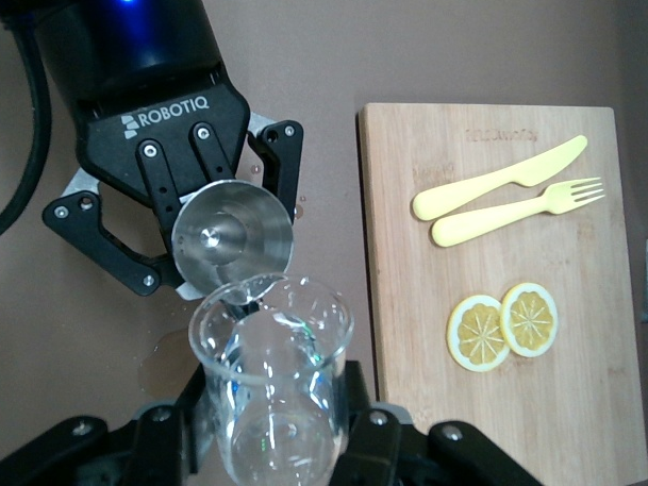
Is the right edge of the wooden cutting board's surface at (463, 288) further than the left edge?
yes
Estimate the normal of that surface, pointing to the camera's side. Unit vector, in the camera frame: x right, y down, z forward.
(0.27, -0.01, -0.96)
